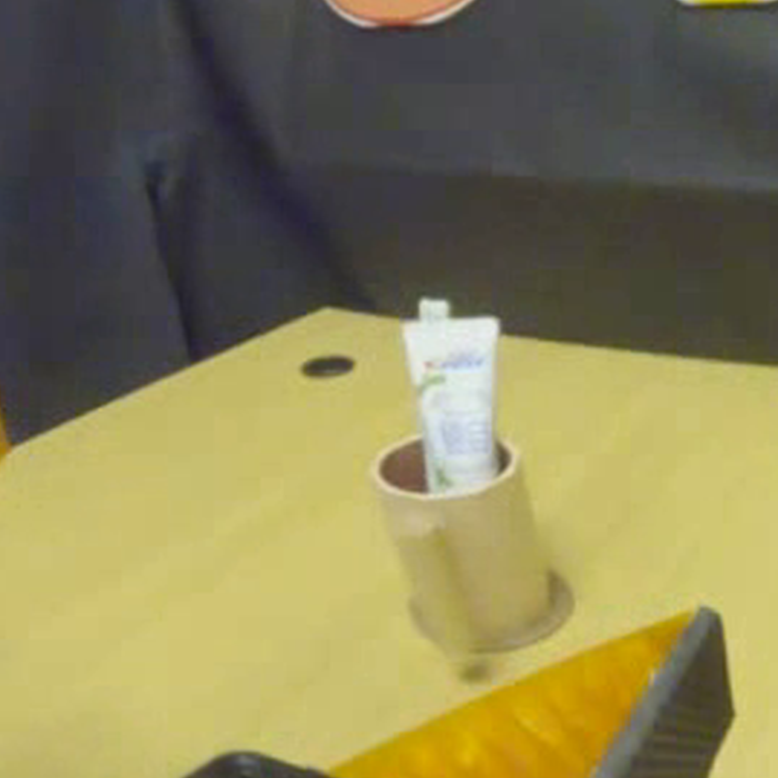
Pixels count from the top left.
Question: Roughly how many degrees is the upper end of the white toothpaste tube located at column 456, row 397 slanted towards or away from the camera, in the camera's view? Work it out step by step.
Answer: Ends: upper column 448, row 301; lower column 469, row 491
Axis, lower to upper (right, down, forward): [-0.07, -1.00, -0.05]
Result: 4 degrees towards the camera

